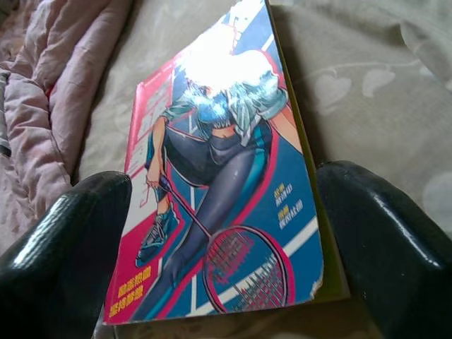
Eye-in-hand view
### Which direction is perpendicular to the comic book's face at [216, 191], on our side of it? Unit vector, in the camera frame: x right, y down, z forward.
(-0.64, -0.34, -0.69)

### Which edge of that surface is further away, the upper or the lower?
the upper edge

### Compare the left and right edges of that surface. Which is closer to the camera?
the right edge

